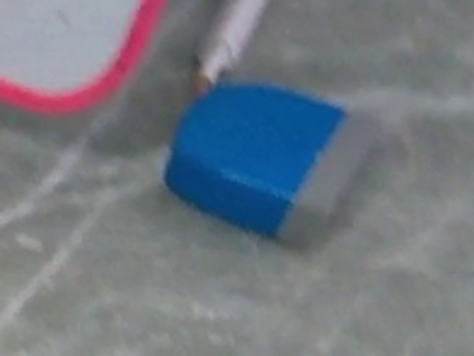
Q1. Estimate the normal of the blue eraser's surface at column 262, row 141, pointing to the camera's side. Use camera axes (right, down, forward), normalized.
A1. x=0.17, y=-0.65, z=-0.74

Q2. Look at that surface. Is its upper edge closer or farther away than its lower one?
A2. Farther away.

